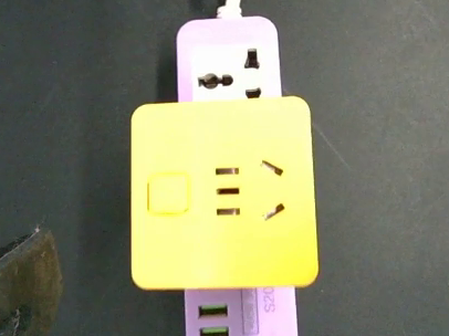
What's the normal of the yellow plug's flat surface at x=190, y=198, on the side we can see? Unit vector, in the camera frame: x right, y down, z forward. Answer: [-0.15, -0.03, -0.99]
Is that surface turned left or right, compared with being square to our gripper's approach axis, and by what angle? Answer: Left by 4 degrees.
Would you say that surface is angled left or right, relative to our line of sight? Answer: Left.
